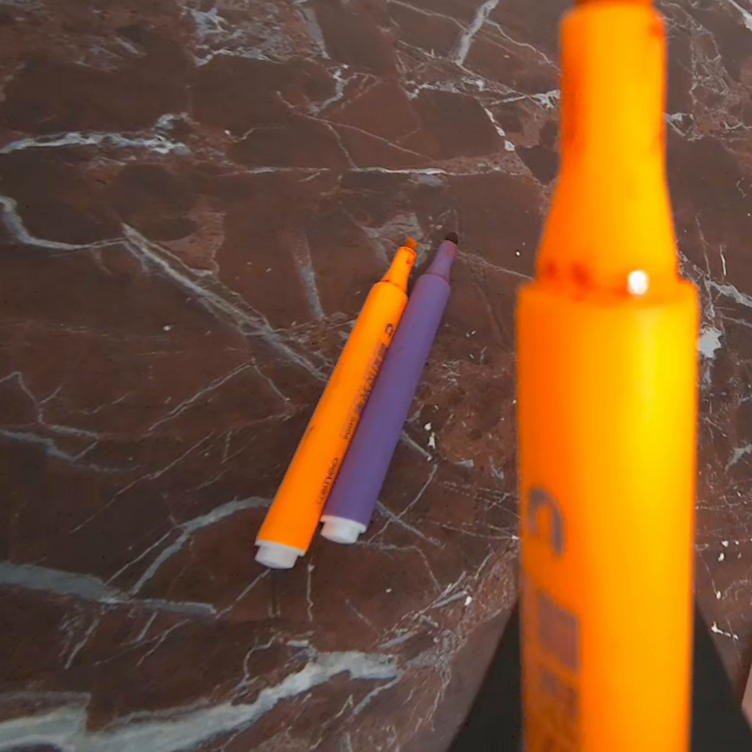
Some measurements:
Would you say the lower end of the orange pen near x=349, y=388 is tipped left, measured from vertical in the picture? yep
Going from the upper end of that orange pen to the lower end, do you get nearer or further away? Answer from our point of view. nearer
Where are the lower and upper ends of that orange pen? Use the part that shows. x=269, y=566 and x=415, y=240
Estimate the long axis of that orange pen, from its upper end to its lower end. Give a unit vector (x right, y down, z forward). [-0.35, 0.89, -0.29]
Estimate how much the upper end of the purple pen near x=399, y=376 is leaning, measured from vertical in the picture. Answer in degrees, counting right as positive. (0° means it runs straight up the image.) 21
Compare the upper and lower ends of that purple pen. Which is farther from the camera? upper
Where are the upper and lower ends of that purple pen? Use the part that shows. x=453, y=235 and x=336, y=541
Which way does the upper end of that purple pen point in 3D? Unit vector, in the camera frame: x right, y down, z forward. [0.34, -0.89, 0.30]
